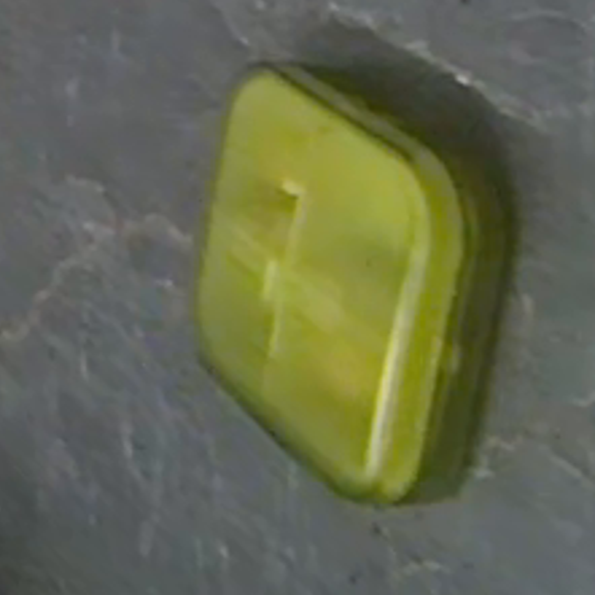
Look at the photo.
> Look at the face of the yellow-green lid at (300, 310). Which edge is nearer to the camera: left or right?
right
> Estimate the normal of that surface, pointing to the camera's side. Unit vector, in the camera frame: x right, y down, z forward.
[-0.78, -0.03, -0.62]
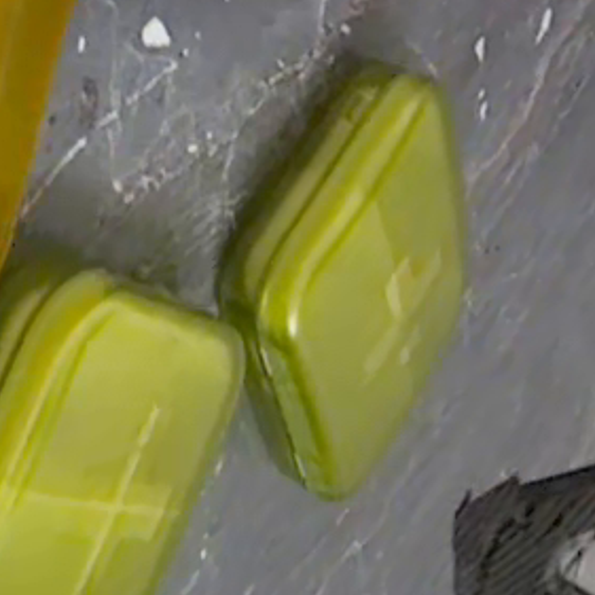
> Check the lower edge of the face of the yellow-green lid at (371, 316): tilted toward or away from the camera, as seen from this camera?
away
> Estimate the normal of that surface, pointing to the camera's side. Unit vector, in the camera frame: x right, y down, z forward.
[0.80, 0.39, -0.46]
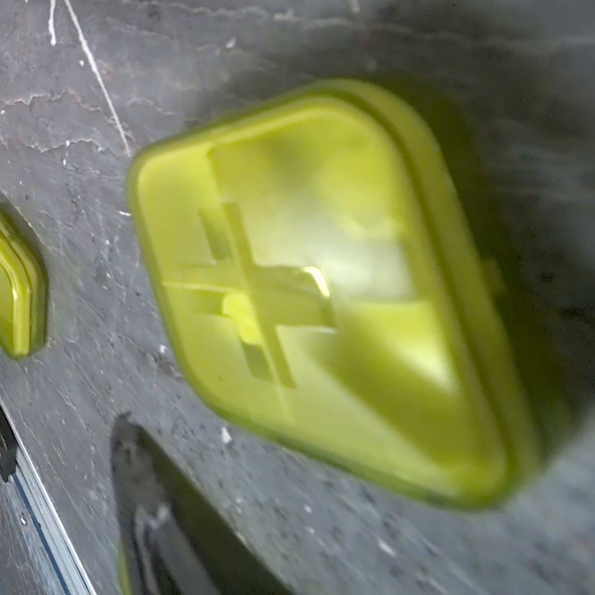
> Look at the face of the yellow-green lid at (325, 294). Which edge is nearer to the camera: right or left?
right
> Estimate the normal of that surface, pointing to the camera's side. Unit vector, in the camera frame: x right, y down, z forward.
[-0.55, 0.38, -0.74]
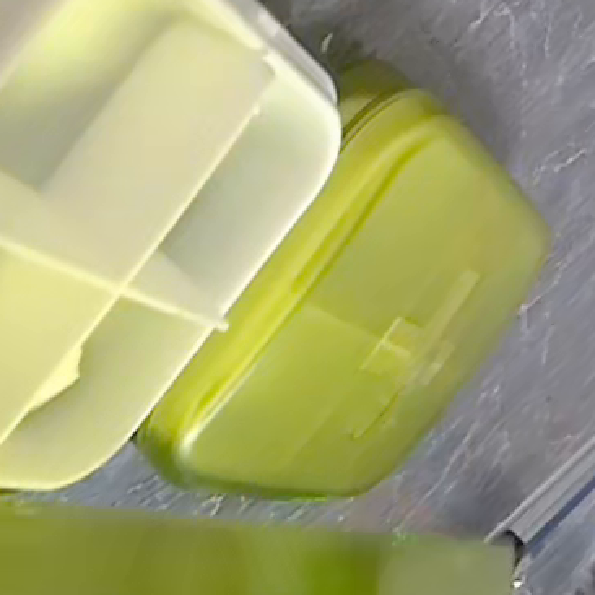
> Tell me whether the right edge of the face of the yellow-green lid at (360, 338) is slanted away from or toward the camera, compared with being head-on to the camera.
away
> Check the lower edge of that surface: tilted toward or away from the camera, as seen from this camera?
away
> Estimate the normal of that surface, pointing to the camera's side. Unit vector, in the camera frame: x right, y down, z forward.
[0.65, 0.59, -0.48]
